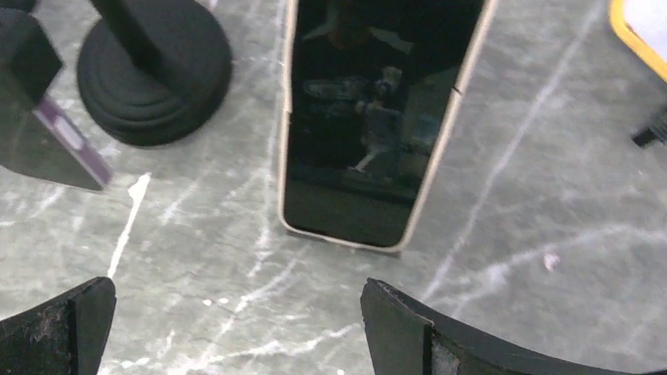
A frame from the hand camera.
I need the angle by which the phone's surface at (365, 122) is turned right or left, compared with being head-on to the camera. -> left by 7°
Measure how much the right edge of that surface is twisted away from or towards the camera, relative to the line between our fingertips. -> towards the camera by 17°
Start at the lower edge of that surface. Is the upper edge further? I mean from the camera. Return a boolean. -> false
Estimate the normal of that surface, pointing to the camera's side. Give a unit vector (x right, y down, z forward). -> x=-0.16, y=0.62, z=-0.77
